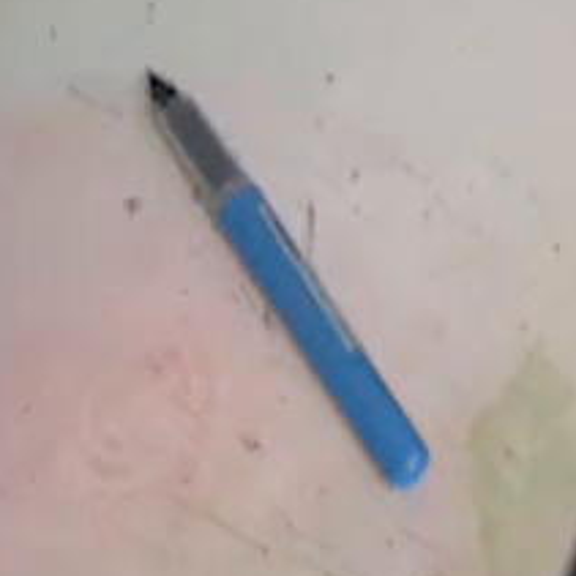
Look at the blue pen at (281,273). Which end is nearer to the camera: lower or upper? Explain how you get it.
Ends: upper (149,72); lower (418,482)
Axis, lower to upper (right, down, forward): (-0.56, -0.73, 0.39)
Result: lower
